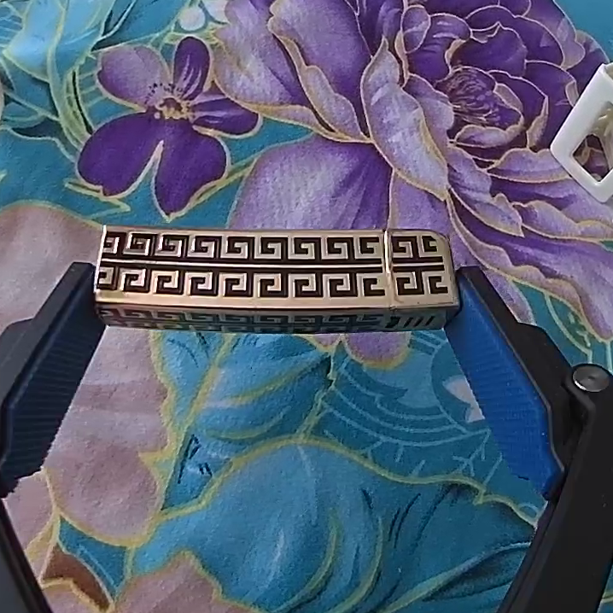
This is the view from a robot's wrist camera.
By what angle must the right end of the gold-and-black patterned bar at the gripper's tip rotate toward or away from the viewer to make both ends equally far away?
Turn it 1 degree toward the viewer.
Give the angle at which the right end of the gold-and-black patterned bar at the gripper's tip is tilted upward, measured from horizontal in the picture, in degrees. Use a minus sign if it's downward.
-1
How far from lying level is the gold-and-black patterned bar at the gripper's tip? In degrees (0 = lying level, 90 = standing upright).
2 degrees.
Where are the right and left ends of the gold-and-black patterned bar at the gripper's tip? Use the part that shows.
(457,278) and (96,275)
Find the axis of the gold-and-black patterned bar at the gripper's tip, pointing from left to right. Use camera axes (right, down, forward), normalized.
x=1.00, y=0.00, z=0.07
